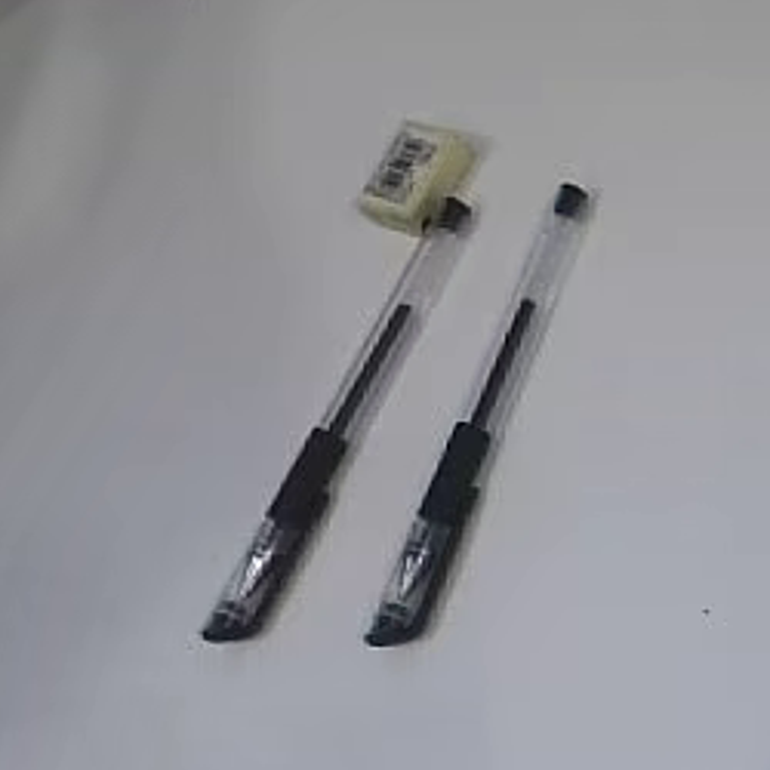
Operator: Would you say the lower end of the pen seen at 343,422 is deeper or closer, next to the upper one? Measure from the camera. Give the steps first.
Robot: Ends: lower 218,645; upper 464,204
Axis, upper to lower (right, down, forward): x=-0.46, y=0.84, z=-0.28
Result: Closer
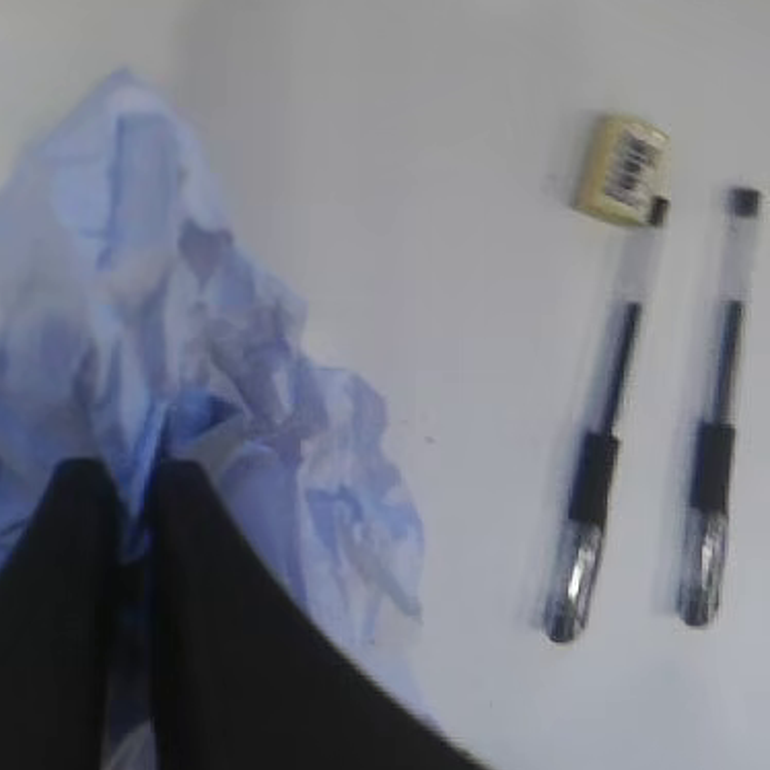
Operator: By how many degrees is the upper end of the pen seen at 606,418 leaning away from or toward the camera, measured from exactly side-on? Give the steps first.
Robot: Ends: upper 652,197; lower 561,643
Axis, lower to upper (right, down, forward): x=0.24, y=-0.97, z=0.10
Result: 7 deg away
